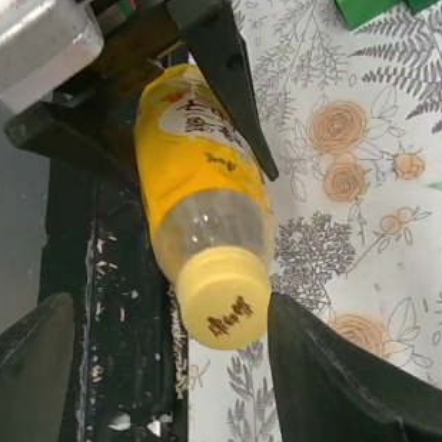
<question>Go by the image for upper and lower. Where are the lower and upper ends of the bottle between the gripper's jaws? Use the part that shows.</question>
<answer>(241, 347) and (167, 68)</answer>
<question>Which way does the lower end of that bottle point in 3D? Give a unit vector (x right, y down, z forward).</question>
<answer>[0.18, 0.62, -0.76]</answer>
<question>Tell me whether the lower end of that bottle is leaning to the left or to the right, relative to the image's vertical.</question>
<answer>to the right</answer>
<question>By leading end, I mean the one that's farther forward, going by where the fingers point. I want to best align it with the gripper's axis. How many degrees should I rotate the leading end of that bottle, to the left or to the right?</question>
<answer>turn it 8 deg to the right</answer>
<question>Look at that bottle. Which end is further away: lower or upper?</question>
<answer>the upper end</answer>
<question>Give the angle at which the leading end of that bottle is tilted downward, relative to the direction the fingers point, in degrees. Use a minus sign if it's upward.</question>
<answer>10</answer>
